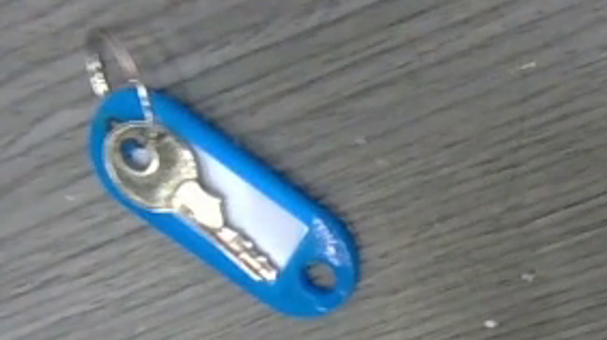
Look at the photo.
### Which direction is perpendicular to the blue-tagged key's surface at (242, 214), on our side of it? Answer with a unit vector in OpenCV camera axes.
(-0.40, 0.21, -0.89)

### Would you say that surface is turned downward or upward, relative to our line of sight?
Downward.

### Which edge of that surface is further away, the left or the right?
The left edge.

